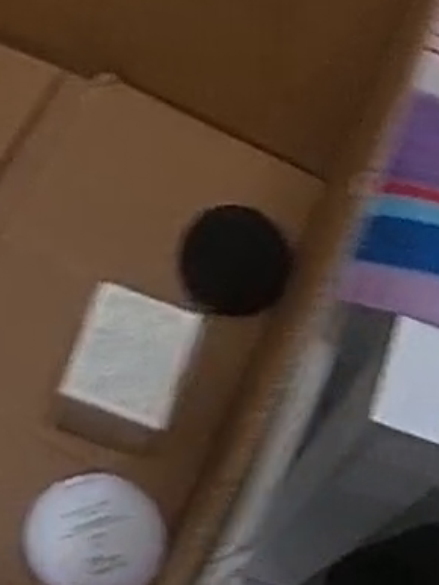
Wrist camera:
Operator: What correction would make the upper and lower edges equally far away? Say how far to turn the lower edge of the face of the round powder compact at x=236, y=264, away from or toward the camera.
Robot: Turn it away from the camera by 21°
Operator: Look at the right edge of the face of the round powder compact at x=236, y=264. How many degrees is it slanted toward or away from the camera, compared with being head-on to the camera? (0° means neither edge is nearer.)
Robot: Away from the camera by 7°
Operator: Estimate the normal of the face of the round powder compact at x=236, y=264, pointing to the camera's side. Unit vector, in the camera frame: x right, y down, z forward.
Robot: [0.09, -0.33, -0.94]
